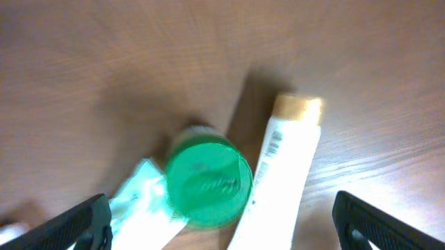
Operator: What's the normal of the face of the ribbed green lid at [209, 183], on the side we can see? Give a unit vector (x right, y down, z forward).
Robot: [0.17, 0.13, -0.98]
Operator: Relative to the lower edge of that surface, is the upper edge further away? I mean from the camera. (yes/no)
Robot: No
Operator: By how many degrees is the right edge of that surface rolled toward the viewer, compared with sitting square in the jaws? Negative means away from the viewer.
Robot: -10
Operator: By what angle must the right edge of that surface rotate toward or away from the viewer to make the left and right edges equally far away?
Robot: Turn it toward the viewer by 7°
